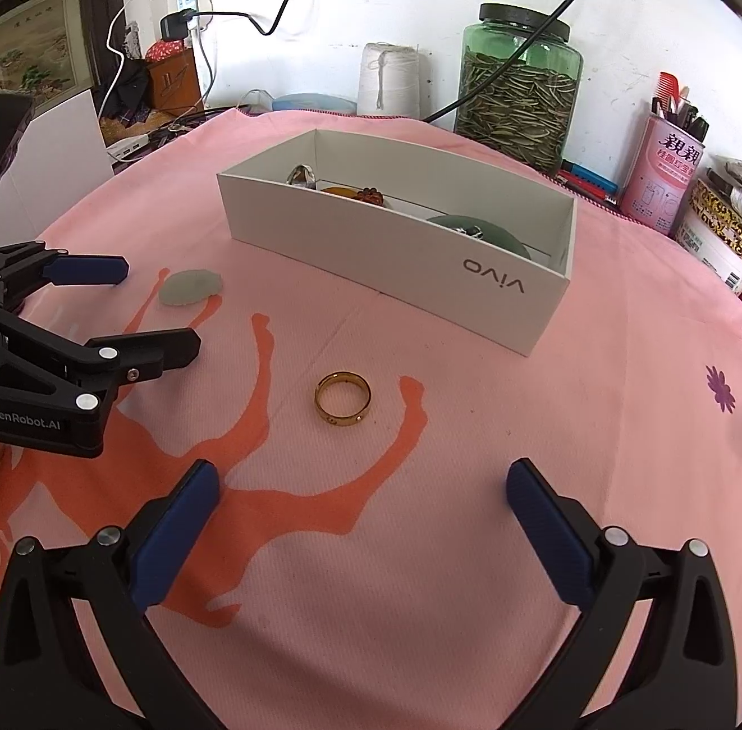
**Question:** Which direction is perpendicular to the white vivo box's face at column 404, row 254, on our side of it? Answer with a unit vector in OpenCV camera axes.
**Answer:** x=-0.50, y=0.69, z=-0.52

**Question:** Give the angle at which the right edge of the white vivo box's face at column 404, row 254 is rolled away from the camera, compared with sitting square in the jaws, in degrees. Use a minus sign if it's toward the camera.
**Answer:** -31

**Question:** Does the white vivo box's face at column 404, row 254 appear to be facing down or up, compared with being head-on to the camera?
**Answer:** Down.

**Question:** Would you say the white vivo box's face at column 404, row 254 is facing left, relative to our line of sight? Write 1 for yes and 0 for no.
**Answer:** 1

